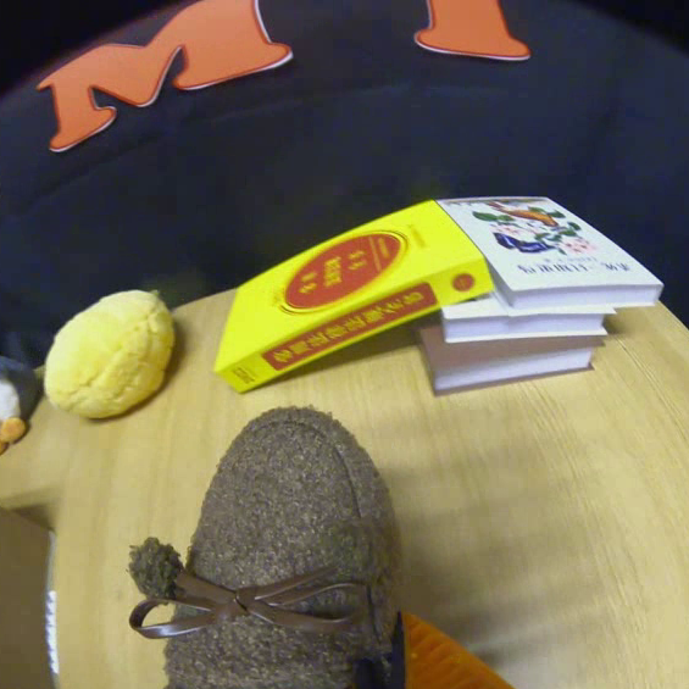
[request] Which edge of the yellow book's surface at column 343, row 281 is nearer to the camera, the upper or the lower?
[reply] the lower edge
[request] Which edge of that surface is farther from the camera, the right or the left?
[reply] the left edge
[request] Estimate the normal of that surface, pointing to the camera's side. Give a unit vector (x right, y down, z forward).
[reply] [-0.49, -0.65, -0.59]
